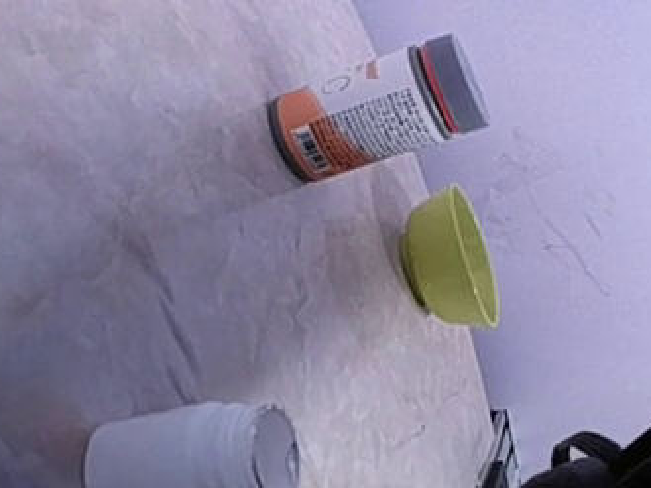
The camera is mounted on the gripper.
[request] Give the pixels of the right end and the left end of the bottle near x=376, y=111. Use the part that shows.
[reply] x=474, y=75 and x=279, y=151
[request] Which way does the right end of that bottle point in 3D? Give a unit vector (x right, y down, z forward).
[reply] [0.88, -0.31, -0.36]
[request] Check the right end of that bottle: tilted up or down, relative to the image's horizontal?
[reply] Up
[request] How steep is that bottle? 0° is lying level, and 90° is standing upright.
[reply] 89°
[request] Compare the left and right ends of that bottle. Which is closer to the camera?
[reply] Right
